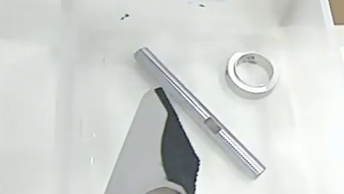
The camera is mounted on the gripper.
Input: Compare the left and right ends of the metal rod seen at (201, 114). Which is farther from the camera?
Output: left
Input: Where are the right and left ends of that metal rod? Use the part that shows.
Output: (261, 173) and (137, 50)
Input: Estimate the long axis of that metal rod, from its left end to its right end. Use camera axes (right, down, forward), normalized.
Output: [0.65, 0.71, -0.27]
